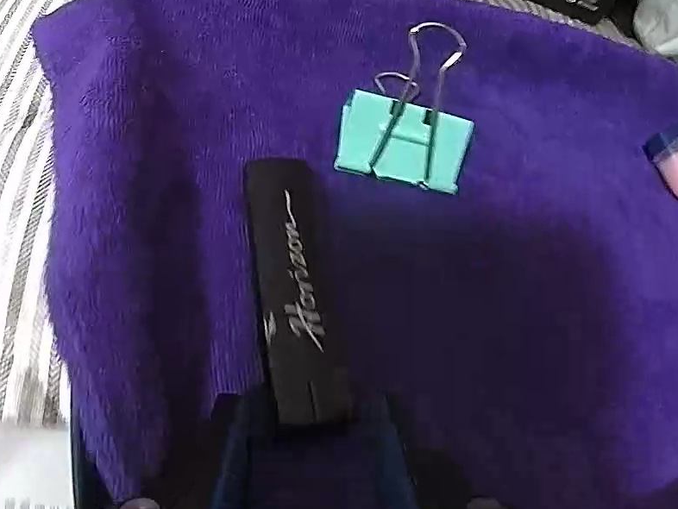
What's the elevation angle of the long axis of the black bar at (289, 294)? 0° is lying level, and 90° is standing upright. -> 0 degrees
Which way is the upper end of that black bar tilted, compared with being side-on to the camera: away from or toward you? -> away
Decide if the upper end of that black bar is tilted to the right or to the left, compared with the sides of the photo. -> left
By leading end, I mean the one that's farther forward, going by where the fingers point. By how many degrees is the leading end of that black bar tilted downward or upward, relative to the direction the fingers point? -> up by 49 degrees
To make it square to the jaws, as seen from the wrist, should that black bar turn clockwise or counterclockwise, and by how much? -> turn it CW by 11 degrees
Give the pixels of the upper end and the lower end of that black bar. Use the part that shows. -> (270, 158) and (310, 429)
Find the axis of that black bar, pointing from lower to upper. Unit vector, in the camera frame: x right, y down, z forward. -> x=-0.17, y=-0.88, z=0.45
